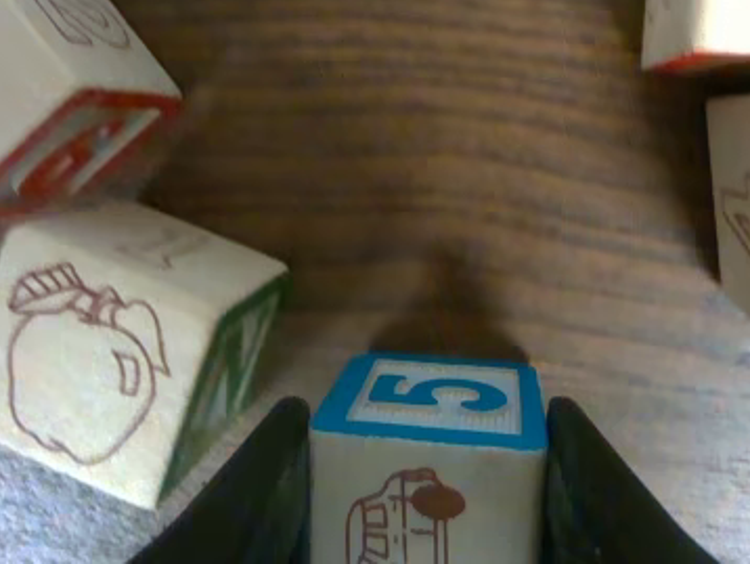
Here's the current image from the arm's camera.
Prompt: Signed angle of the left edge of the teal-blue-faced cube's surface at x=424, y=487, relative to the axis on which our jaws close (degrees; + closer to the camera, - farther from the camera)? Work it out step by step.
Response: Normal (right, down, forward): [-0.19, 0.24, -0.95]
Line between the fingertips: [1.00, 0.01, -0.07]
Result: -7

